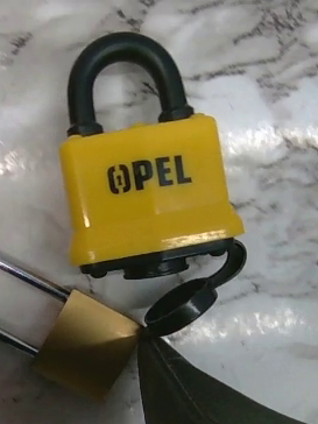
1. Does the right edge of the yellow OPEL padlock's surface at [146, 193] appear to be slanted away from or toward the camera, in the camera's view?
Away.
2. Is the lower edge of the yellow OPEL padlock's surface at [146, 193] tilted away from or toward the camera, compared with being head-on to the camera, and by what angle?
11 degrees toward.
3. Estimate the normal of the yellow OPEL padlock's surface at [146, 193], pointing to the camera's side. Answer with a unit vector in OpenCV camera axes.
x=0.18, y=-0.15, z=-0.97
